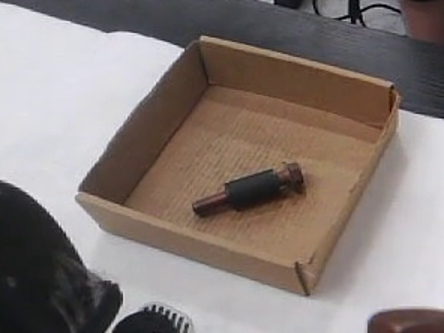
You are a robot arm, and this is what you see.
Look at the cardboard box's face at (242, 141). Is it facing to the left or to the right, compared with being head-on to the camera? To the left.
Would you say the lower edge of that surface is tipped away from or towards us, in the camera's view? Towards us.
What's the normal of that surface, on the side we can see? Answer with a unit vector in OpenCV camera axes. [-0.22, -0.61, -0.76]
